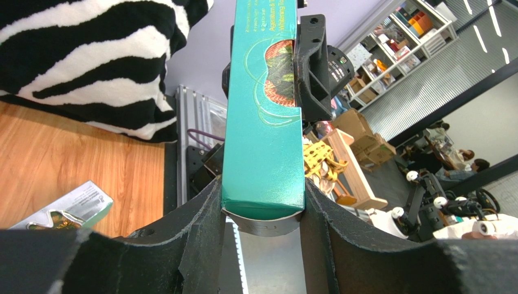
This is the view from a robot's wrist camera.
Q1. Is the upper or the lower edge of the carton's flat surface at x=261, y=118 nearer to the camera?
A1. lower

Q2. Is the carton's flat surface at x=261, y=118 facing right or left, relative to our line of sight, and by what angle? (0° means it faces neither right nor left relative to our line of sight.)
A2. left by 5°

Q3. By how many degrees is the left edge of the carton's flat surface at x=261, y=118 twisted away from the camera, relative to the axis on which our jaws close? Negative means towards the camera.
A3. 4

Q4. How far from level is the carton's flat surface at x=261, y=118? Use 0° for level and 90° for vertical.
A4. 49°

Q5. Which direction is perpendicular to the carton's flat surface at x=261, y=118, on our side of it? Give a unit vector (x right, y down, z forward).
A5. x=-0.08, y=-0.43, z=-0.90

